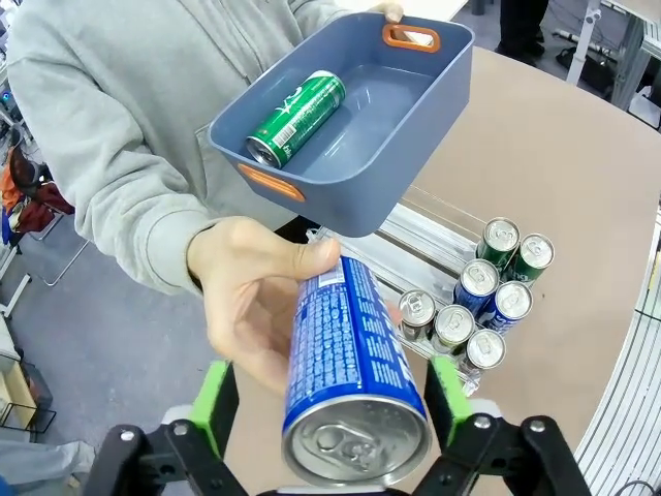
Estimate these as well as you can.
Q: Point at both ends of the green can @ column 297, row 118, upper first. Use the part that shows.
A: column 337, row 77 and column 258, row 161
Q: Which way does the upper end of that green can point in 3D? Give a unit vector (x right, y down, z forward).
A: [0.57, -0.78, 0.27]
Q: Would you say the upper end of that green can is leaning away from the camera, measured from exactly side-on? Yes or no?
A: yes
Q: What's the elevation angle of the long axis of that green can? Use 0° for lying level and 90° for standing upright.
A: 2°
